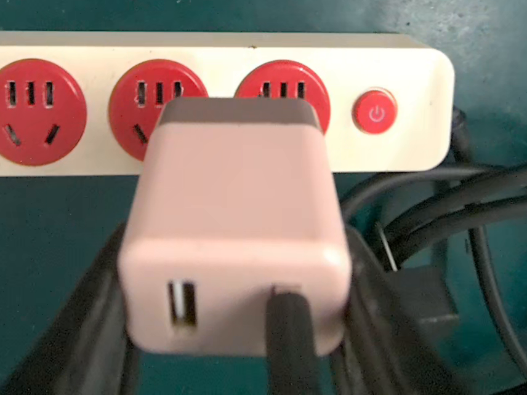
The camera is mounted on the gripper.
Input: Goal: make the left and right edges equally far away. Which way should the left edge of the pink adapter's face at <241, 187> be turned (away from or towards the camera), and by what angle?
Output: turn it 1 deg away from the camera
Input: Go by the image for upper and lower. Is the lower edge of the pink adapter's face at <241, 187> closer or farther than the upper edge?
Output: closer
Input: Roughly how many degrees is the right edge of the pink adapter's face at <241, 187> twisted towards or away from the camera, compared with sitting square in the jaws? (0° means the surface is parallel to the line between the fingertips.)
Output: 1 deg away from the camera
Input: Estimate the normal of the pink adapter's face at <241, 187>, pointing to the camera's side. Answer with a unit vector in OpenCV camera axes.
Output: (0.04, -0.67, -0.74)
